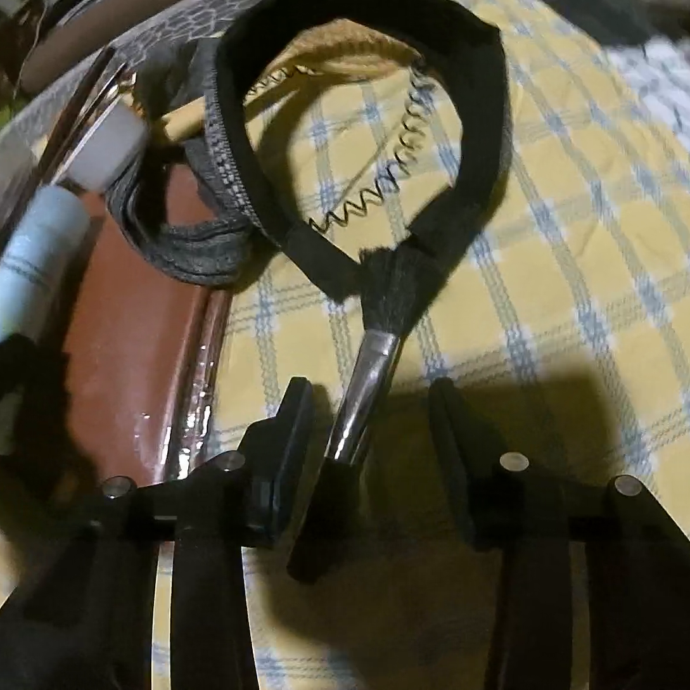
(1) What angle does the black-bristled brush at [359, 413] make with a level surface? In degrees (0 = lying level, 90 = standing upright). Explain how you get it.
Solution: Ends: upper [411, 240]; lower [305, 582]
Axis, lower to upper (right, down, forward): x=0.30, y=-0.95, z=0.08
Up: x=-0.25, y=-0.27, z=-0.93
Result: 6 degrees
